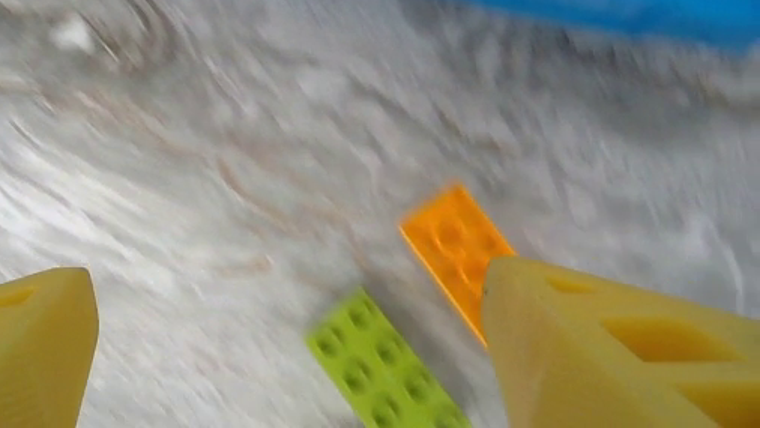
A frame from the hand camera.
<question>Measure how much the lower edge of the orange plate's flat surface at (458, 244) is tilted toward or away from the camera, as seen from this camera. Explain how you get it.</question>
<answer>Normal (right, down, forward): x=0.00, y=-0.04, z=-1.00
Result: 0°</answer>
